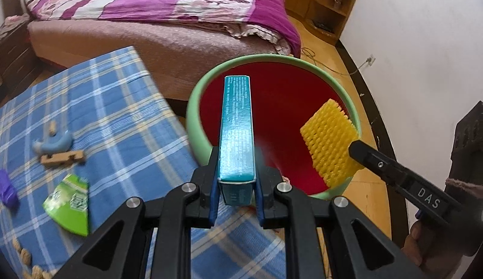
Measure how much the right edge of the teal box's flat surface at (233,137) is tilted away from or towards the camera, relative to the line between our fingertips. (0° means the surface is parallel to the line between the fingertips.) 3° towards the camera
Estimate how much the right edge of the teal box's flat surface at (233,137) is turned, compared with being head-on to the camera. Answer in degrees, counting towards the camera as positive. 5
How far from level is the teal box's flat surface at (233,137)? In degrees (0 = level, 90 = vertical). 13°
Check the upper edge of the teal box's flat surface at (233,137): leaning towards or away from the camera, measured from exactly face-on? Away from the camera
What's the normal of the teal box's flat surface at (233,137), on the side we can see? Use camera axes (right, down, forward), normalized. (-0.03, -0.56, -0.83)
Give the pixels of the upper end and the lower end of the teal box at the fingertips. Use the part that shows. (234,75) and (237,205)
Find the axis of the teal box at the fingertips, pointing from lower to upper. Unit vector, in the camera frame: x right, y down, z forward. (-0.04, -0.84, 0.55)
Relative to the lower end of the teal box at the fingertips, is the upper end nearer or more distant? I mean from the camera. More distant
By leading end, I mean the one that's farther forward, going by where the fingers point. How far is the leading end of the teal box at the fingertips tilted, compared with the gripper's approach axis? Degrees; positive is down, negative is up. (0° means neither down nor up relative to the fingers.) -31
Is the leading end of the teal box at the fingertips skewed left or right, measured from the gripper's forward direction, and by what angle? 2° left
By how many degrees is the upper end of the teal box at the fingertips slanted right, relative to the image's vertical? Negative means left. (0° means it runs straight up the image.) -1
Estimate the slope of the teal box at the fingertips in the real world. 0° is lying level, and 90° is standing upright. 1°
